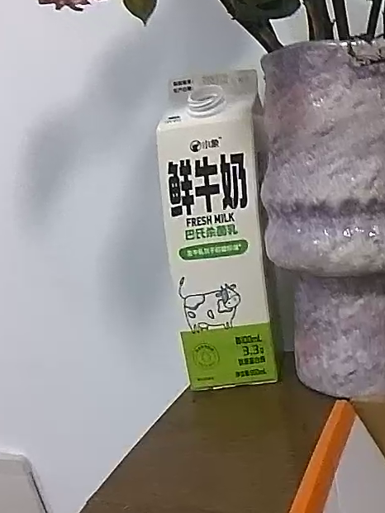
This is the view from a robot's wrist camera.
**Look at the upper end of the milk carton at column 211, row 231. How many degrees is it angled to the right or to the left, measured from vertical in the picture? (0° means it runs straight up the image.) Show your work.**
Ends: upper column 202, row 72; lower column 234, row 389
Result: 6° to the left.

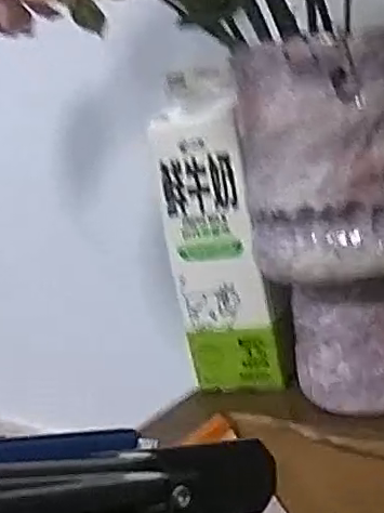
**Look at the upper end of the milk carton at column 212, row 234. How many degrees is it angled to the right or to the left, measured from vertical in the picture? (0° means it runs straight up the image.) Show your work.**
Ends: upper column 182, row 71; lower column 250, row 395
Result: 12° to the left.

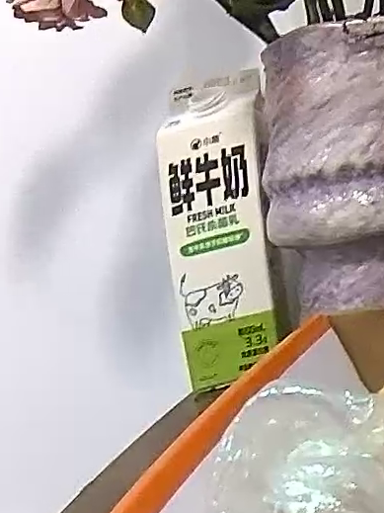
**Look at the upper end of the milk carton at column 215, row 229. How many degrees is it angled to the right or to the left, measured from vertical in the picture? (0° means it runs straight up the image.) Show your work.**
Ends: upper column 205, row 79; lower column 239, row 380
Result: 6° to the left.

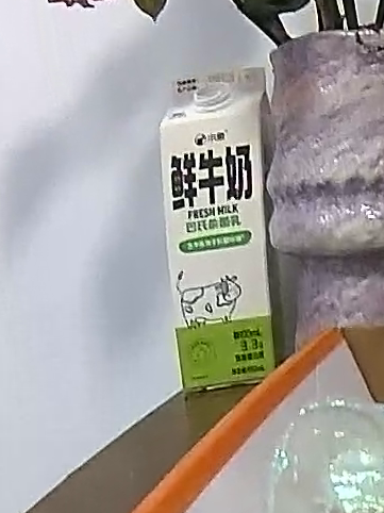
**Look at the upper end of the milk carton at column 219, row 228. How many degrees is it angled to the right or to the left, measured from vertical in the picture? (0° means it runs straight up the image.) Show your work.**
Ends: upper column 213, row 73; lower column 235, row 384
Result: 4° to the left.

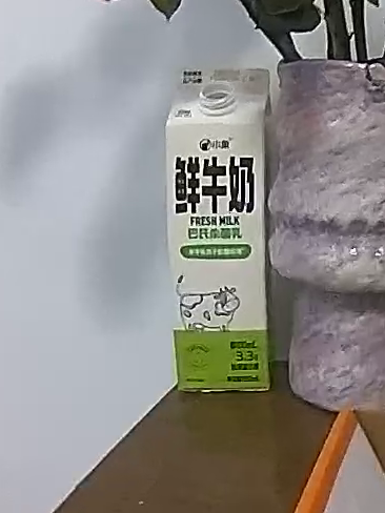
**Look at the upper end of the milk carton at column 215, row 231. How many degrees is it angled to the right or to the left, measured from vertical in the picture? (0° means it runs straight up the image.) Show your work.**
Ends: upper column 213, row 70; lower column 227, row 392
Result: 3° to the left.

